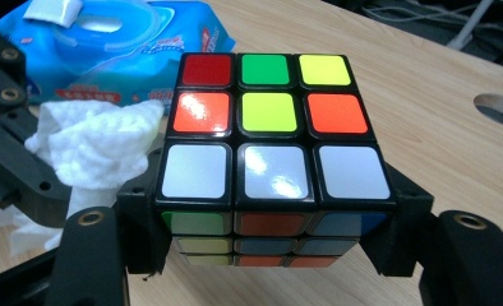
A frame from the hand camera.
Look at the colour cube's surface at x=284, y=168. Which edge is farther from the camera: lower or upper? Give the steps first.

Normal (right, down, forward): x=0.09, y=-0.49, z=-0.87
Result: Upper

